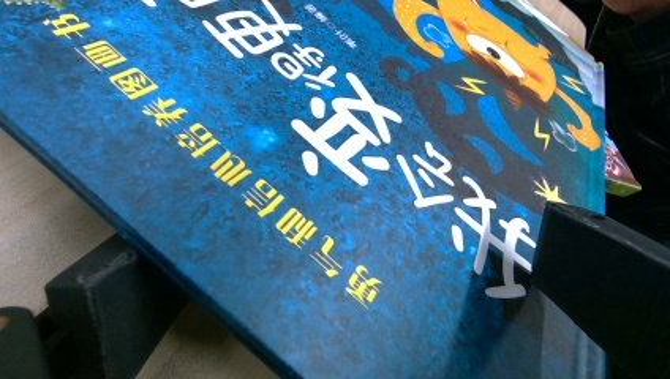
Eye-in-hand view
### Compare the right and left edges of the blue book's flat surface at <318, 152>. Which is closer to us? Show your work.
Normal (right, down, forward): (0.41, -0.49, -0.77)
Result: left

